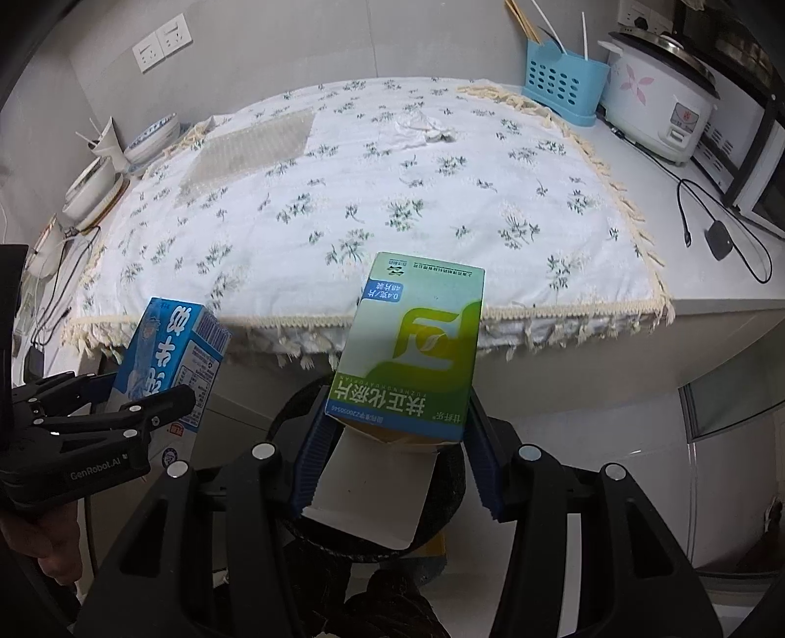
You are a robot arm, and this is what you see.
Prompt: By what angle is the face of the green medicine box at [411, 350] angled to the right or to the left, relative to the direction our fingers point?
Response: 6° to the left

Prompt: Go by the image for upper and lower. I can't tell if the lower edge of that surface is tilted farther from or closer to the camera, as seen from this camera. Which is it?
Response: closer to the camera

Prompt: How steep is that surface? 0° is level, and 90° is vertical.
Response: 1°

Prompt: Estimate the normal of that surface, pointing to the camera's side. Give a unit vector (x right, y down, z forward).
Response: x=-0.09, y=-0.48, z=-0.87

